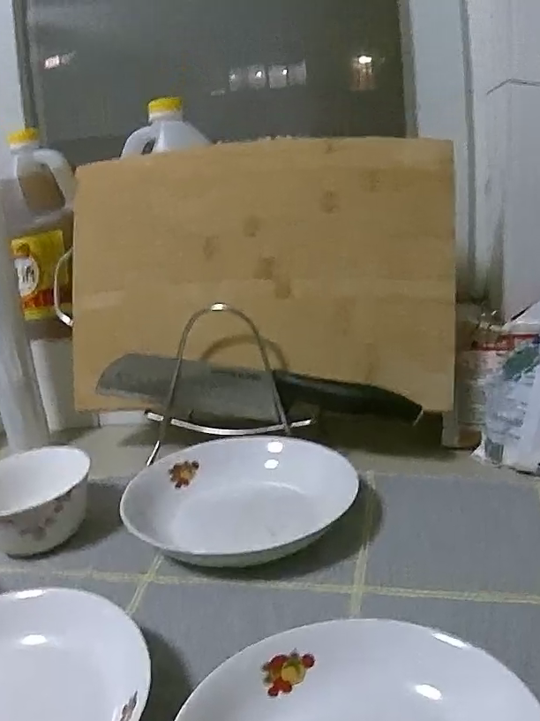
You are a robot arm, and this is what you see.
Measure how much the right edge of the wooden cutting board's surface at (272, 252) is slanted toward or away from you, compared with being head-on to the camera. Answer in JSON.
{"direction": "toward", "degrees": 11}

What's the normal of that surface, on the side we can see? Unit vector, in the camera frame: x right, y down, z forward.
(-0.19, -0.02, -0.98)

